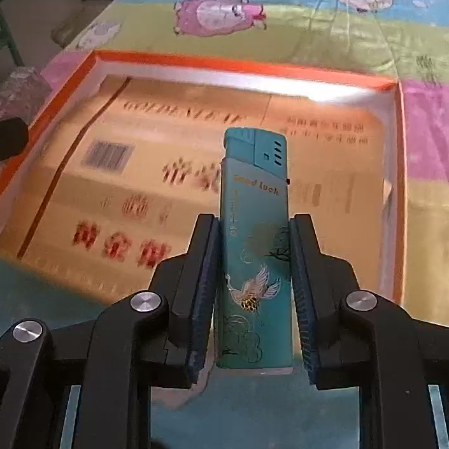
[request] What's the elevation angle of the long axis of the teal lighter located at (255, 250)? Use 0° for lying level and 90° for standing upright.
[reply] 14 degrees.
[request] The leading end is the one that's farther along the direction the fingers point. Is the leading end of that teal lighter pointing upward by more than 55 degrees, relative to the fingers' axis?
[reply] No.
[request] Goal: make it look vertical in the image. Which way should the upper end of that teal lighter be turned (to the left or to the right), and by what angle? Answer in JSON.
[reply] {"turn": "none", "degrees": 0}
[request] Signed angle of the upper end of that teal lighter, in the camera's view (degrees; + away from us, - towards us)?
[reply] 15
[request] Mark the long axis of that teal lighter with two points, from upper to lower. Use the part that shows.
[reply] (256, 127) and (254, 370)
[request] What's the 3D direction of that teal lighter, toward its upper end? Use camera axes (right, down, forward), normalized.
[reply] (0.04, -0.95, 0.29)
